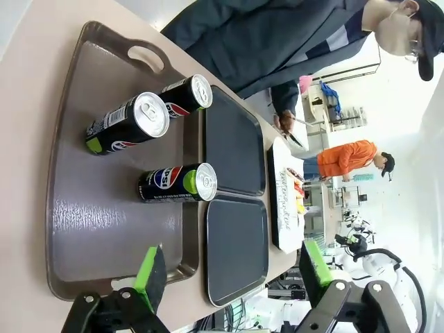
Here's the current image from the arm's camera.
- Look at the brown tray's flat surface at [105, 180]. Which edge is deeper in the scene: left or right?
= the right edge
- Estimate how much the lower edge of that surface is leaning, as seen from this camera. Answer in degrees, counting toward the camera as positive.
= 7
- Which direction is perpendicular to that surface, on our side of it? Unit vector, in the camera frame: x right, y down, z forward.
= x=0.84, y=-0.14, z=-0.52
